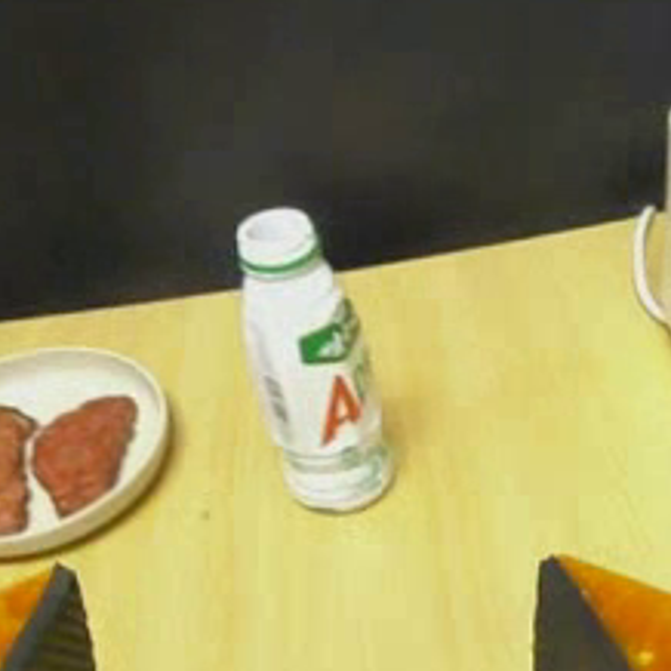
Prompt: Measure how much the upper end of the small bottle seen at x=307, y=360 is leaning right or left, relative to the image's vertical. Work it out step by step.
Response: Ends: upper x=266, y=210; lower x=348, y=510
Result: left by 15 deg

